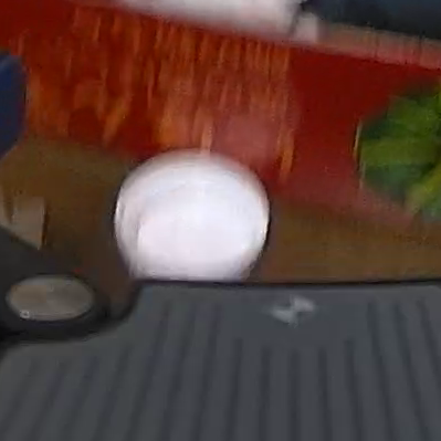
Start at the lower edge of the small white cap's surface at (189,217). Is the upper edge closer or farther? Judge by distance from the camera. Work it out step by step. Normal (right, down, forward): [-0.02, -0.56, -0.83]
Result: Farther
